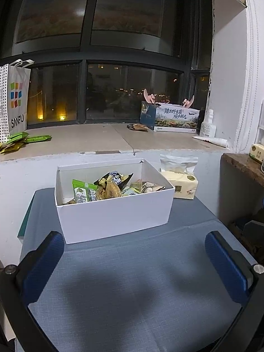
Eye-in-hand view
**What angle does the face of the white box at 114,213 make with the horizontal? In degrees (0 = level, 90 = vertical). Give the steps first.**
Normal (right, down, forward): [0.35, 0.46, -0.82]
Up: [0.07, -0.88, -0.47]
Result: 90 degrees

